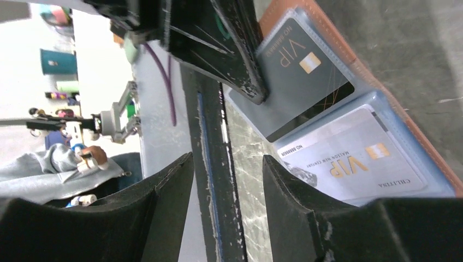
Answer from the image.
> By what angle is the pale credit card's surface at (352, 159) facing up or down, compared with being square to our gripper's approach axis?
8° up
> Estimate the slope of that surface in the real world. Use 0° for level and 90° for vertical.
30°
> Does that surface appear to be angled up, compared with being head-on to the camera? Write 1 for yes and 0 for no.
0
